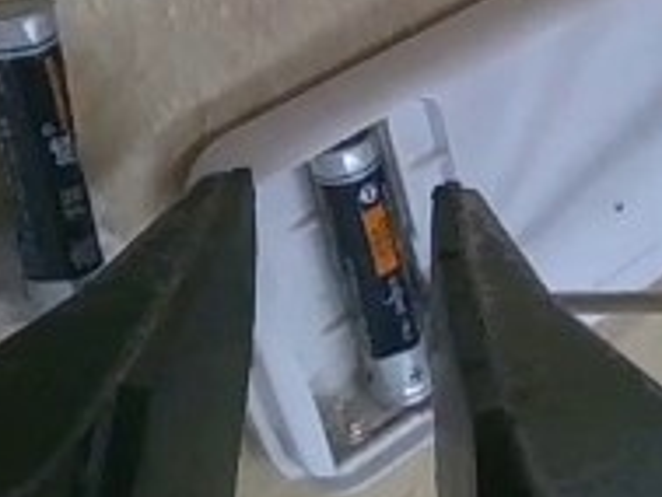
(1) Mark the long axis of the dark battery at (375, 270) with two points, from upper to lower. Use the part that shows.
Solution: (342, 139) and (410, 406)
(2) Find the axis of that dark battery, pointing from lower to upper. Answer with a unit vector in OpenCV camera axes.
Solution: [-0.23, -0.82, -0.53]
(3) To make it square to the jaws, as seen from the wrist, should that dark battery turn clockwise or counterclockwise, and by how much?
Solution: Turn it clockwise by 13 deg
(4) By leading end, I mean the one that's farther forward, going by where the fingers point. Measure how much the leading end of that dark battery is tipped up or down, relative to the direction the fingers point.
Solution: Up by 65 deg
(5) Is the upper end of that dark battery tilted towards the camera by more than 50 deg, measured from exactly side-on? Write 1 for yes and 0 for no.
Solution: 0
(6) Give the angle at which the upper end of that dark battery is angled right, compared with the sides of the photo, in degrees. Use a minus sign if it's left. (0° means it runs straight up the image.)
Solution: -14
